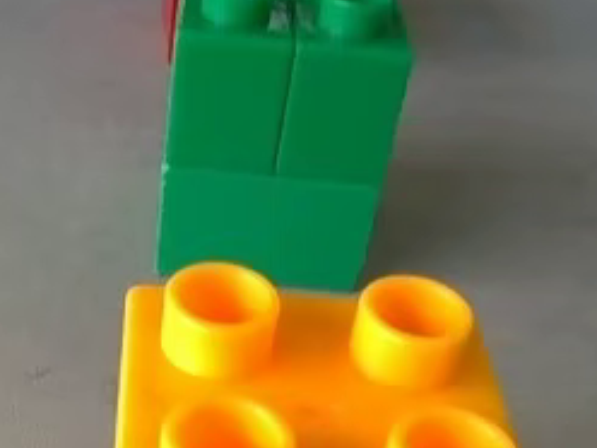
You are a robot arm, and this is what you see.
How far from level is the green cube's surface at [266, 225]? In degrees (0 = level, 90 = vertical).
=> 84°.
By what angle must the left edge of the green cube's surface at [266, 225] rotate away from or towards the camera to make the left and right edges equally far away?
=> 0°.
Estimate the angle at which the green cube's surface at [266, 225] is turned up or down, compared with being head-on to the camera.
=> 27° down.
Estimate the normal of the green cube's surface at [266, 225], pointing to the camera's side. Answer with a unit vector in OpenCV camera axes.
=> x=0.03, y=0.46, z=-0.89
